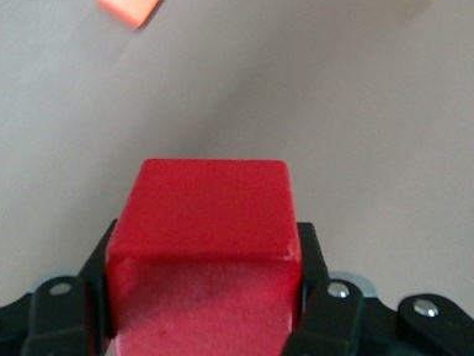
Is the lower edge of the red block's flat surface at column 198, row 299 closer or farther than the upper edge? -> Farther
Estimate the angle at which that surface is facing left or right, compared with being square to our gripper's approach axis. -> 0°
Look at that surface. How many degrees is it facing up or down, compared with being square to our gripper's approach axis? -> Down by 8°
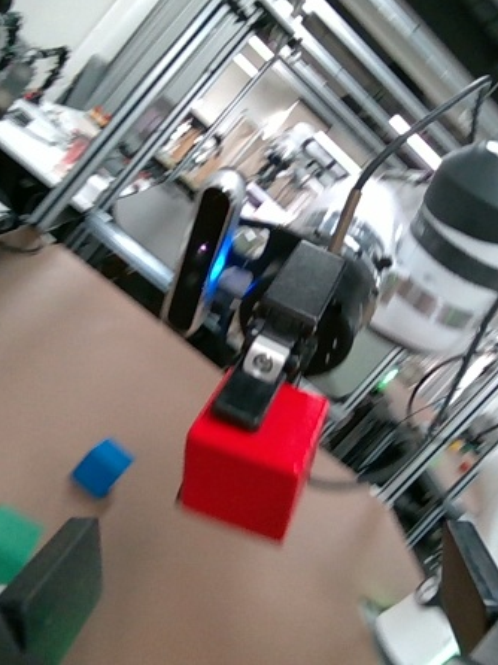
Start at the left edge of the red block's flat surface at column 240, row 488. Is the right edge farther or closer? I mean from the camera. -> Closer
